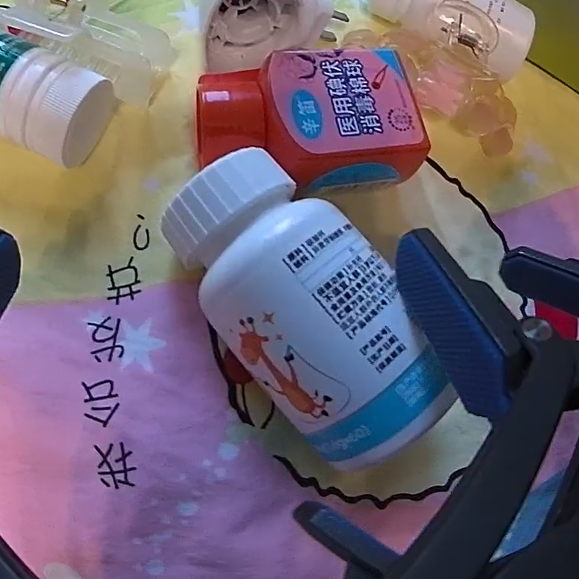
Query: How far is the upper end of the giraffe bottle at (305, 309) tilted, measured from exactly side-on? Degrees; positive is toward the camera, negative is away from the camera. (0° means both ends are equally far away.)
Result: -6
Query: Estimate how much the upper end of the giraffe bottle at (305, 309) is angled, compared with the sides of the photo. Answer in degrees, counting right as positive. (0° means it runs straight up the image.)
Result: -36
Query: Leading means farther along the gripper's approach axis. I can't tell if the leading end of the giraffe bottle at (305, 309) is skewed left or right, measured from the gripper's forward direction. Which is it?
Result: Left.
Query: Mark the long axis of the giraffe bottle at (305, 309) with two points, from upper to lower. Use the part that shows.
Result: (205, 167) and (405, 446)
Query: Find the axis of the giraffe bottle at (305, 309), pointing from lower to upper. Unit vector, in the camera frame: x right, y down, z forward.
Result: (-0.57, -0.81, 0.14)
